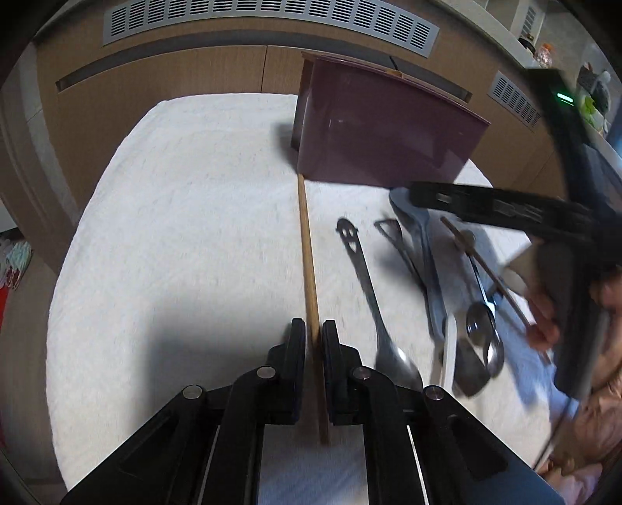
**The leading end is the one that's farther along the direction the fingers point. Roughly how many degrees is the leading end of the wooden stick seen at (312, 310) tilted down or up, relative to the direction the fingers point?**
41 deg up

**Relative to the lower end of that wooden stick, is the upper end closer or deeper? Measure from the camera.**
Deeper

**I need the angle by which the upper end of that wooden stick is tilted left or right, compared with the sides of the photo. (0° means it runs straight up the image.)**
5 deg left

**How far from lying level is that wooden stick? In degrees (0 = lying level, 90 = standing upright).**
0 deg

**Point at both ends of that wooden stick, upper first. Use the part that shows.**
(300, 173) and (325, 445)

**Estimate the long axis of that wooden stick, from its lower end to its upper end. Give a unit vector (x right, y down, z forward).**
x=-0.08, y=-0.81, z=0.58

